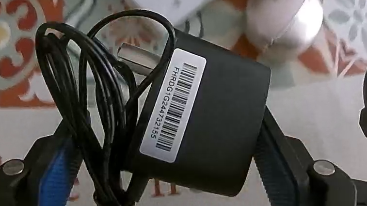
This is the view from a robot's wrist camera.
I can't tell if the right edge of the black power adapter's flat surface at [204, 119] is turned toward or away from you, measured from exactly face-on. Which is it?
away
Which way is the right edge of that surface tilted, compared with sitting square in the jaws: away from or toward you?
away
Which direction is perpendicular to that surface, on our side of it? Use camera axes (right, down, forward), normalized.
(0.23, -0.15, -0.96)
